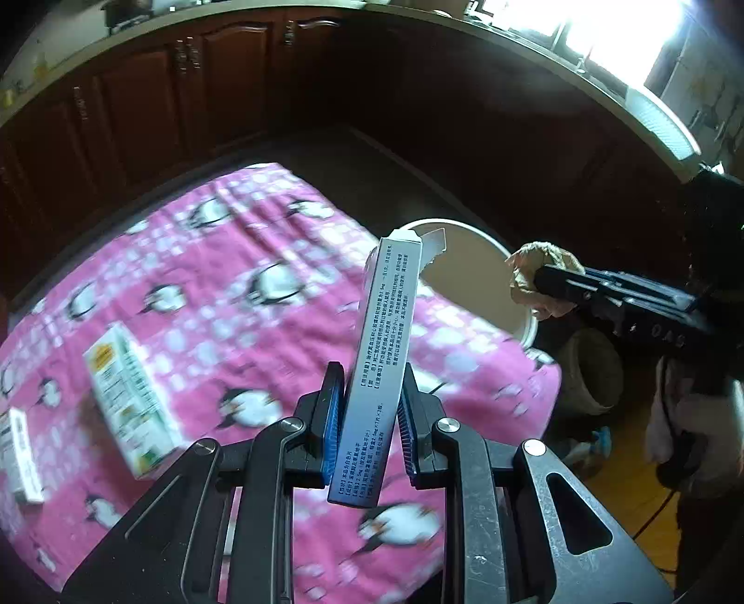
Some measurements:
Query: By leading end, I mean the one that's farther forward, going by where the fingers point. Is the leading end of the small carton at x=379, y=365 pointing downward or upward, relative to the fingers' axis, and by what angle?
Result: up by 55 deg
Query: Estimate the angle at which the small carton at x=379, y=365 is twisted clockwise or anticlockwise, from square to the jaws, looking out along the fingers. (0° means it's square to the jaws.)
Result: clockwise by 12 deg
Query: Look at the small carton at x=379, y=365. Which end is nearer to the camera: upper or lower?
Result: lower
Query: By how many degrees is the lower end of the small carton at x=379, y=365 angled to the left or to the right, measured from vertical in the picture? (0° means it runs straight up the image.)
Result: left by 10 deg
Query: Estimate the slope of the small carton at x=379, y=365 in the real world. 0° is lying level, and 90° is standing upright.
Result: 11 deg
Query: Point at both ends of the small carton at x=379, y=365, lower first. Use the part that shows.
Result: x=353, y=507 and x=402, y=221
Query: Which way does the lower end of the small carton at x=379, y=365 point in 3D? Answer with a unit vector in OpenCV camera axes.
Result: x=-0.17, y=0.92, z=-0.35
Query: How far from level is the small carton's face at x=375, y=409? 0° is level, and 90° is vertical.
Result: 11 deg
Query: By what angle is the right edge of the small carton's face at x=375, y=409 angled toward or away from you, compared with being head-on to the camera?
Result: away by 4 deg
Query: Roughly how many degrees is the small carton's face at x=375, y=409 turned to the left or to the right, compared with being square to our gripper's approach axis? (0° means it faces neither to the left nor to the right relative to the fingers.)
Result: right by 2 deg
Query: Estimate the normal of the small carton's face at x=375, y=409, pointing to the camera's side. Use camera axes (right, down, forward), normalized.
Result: x=0.05, y=-0.36, z=-0.93
